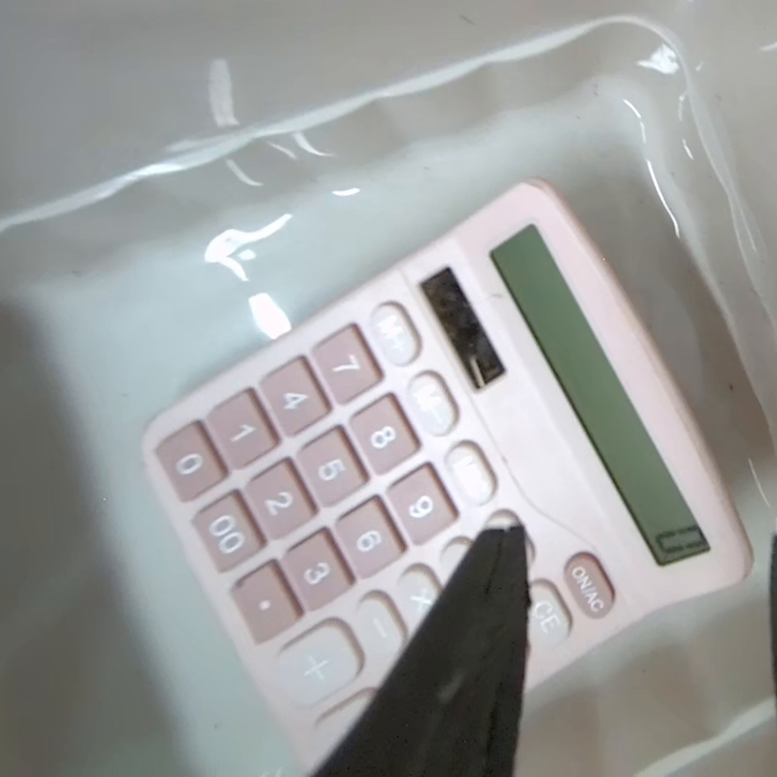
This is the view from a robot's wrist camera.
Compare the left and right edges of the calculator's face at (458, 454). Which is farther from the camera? The left edge.
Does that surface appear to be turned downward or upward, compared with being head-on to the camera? Downward.
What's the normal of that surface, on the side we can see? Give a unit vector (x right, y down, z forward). (-0.41, 0.25, -0.87)
